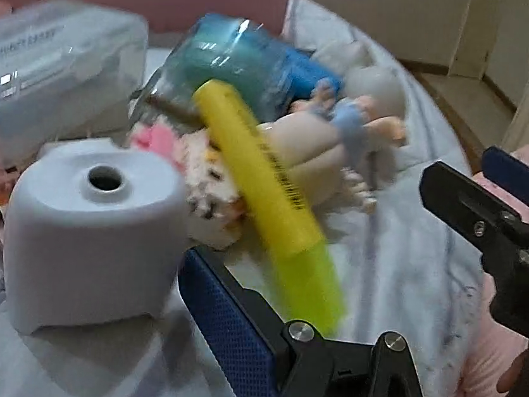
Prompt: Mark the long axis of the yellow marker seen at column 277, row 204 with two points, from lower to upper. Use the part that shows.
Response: column 327, row 335 and column 208, row 80

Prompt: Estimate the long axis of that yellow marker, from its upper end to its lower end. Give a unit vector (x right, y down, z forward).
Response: (0.46, 0.86, -0.21)

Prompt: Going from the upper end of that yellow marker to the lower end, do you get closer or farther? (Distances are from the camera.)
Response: Closer.

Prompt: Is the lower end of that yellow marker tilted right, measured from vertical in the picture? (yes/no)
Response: Yes.

